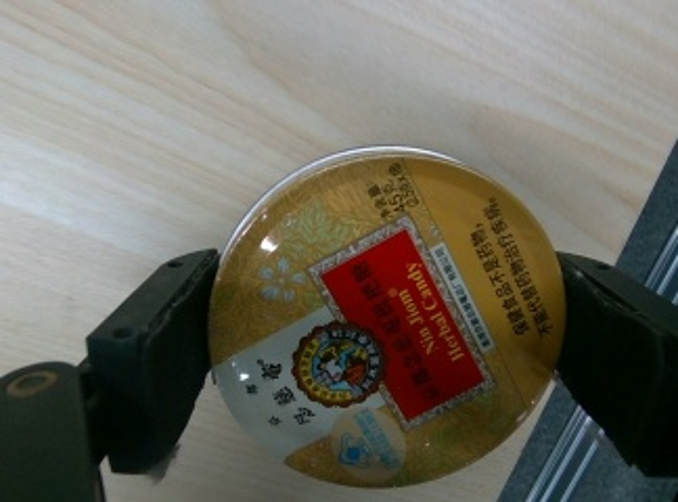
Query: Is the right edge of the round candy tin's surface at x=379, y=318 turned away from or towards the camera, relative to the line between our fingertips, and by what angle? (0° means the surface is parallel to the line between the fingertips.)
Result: 4 degrees away from the camera
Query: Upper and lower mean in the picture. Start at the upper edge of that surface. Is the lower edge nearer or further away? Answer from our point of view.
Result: further away
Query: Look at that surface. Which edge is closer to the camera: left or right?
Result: the left edge
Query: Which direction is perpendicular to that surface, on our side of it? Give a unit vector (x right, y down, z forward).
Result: x=0.07, y=0.22, z=-0.97
